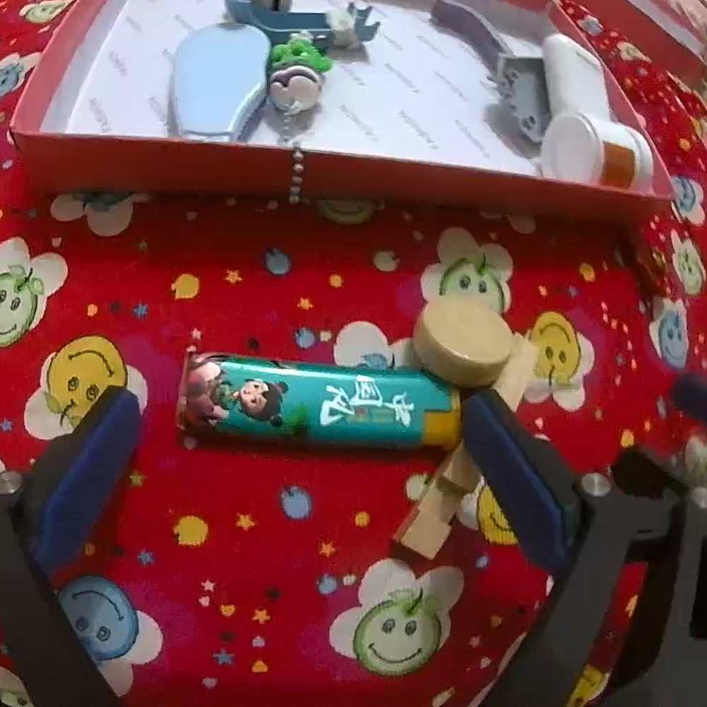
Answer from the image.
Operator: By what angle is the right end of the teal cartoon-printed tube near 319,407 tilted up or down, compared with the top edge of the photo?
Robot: 5 degrees down
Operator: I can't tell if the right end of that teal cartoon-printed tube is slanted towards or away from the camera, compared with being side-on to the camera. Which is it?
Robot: away
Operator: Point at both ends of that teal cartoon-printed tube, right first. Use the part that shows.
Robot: 460,414 and 179,390
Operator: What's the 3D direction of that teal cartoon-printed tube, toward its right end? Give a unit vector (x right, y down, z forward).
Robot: [0.97, 0.10, 0.23]
